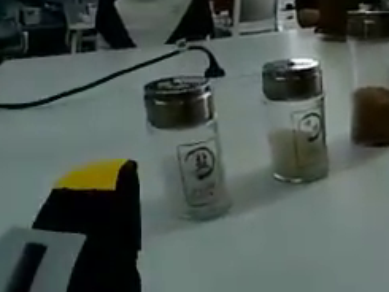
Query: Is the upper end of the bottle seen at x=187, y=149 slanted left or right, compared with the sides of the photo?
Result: left
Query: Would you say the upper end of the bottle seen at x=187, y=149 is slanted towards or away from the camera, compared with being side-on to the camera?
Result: towards
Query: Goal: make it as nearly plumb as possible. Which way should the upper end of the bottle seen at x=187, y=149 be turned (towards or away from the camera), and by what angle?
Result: turn it 2° towards the camera
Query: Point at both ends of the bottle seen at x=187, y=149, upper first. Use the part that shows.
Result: x=176, y=76 and x=203, y=220
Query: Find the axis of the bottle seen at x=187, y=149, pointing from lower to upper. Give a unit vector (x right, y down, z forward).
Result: (-0.14, -0.92, -0.38)
